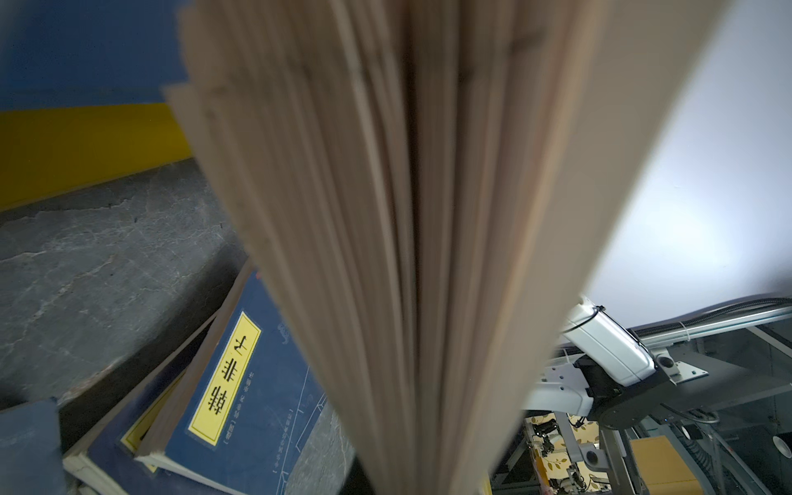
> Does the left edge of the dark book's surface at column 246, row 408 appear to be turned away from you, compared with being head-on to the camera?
no
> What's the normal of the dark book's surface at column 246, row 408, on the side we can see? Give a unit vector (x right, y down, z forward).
[0.94, -0.27, -0.22]
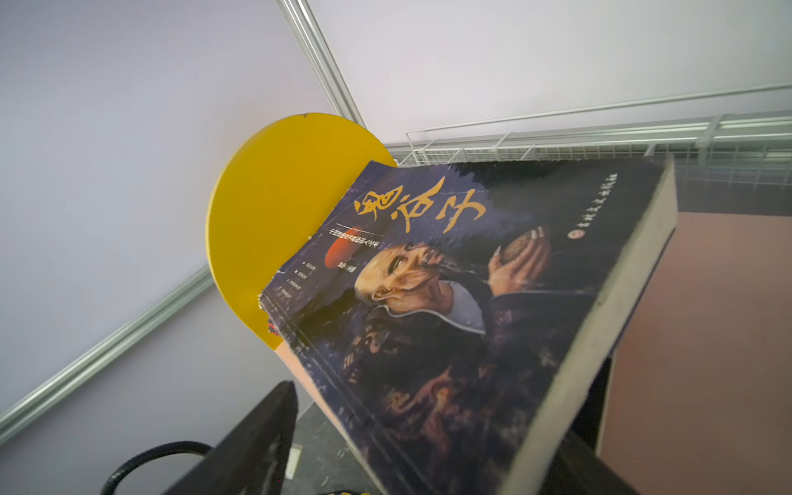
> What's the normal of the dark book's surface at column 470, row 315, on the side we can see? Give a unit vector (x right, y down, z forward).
[-0.55, -0.67, -0.51]
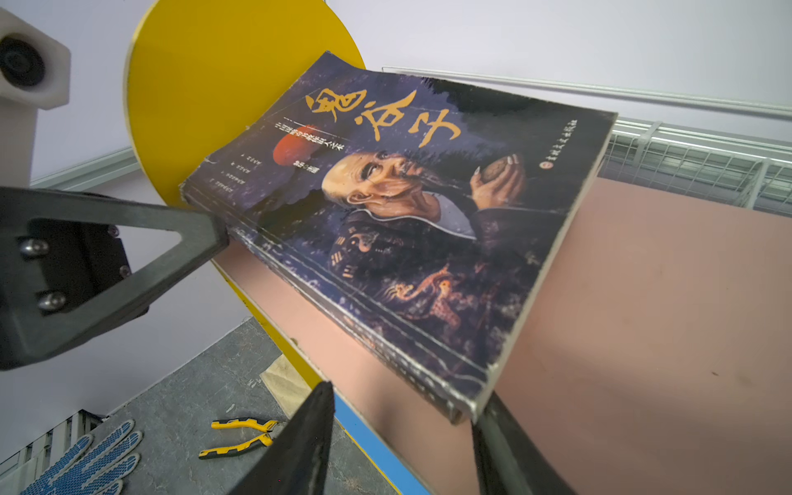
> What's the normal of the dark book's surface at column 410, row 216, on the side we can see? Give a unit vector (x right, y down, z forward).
[-0.23, -0.59, -0.78]
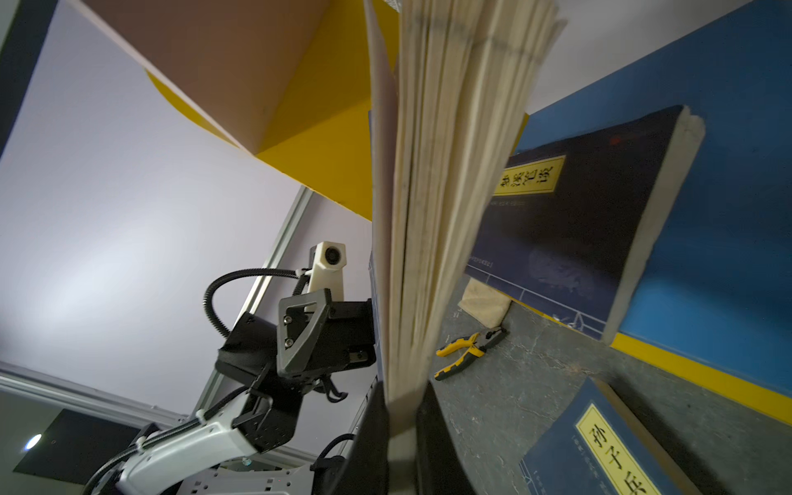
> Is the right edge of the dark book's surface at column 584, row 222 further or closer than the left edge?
closer
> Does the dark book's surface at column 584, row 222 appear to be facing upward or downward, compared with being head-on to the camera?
up
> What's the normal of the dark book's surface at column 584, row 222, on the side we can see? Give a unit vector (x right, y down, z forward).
[-0.91, -0.36, -0.23]
